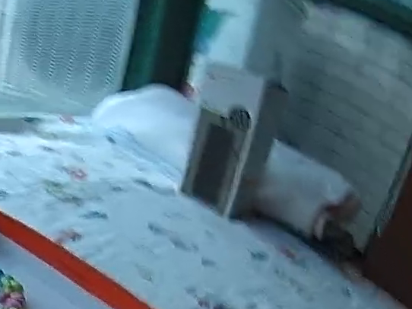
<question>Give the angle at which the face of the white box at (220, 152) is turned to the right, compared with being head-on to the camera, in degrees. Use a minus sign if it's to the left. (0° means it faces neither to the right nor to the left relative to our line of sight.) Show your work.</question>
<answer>Normal (right, down, forward): (-0.44, 0.07, -0.89)
Result: -25</answer>
